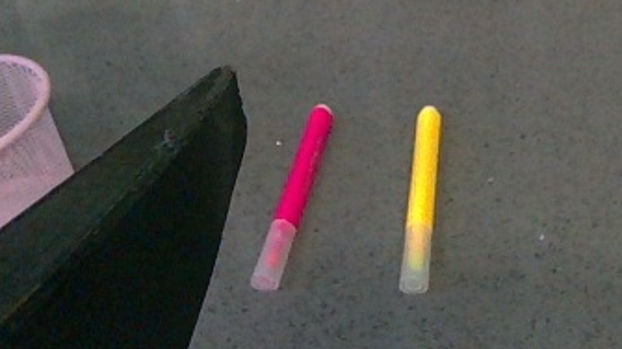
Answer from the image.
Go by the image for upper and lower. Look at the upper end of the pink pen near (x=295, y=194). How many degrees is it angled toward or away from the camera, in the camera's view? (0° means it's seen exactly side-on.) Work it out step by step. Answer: Ends: upper (x=326, y=105); lower (x=261, y=290)
Axis, lower to upper (right, down, forward): x=0.24, y=-0.76, z=0.60
Result: Away from the camera by 36°.
